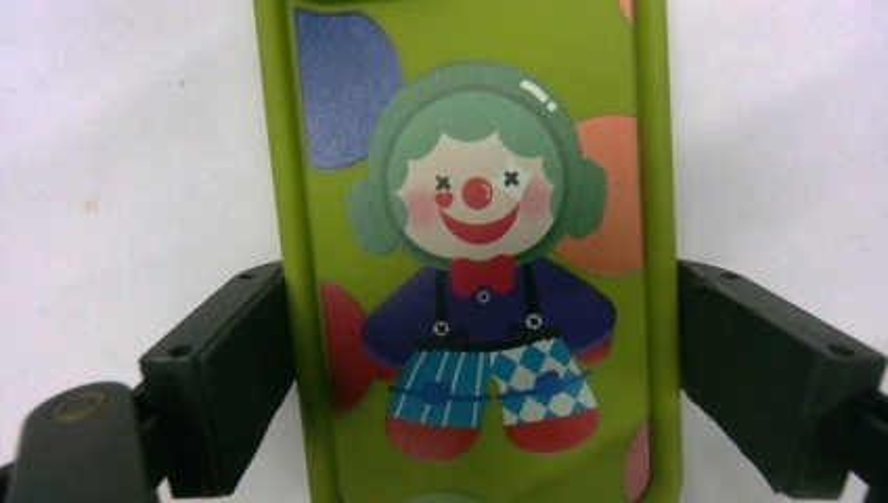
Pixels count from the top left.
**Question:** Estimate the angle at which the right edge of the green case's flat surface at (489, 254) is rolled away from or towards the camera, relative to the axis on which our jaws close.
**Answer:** 0°

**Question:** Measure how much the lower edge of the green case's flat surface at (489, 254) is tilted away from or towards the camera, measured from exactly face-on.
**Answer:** 6° away from the camera

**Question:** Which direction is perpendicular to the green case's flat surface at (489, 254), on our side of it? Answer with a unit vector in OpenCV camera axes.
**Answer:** (0.00, 0.09, -1.00)

